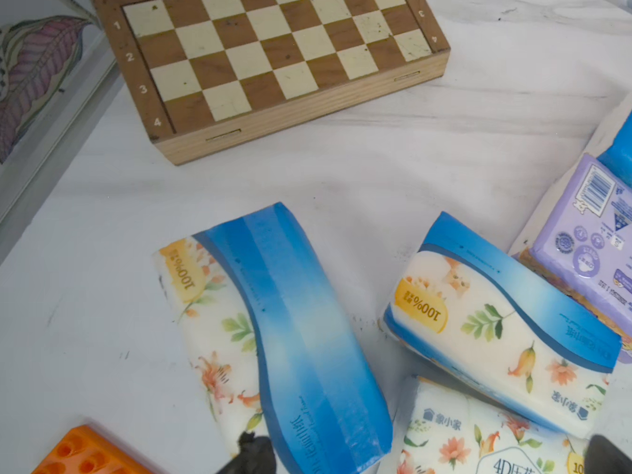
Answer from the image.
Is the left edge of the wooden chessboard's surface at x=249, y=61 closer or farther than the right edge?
farther

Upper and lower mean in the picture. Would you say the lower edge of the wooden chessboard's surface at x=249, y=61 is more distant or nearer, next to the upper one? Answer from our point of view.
nearer

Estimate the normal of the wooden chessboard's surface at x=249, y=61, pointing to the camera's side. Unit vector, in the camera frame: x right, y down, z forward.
x=-0.13, y=-0.30, z=-0.95

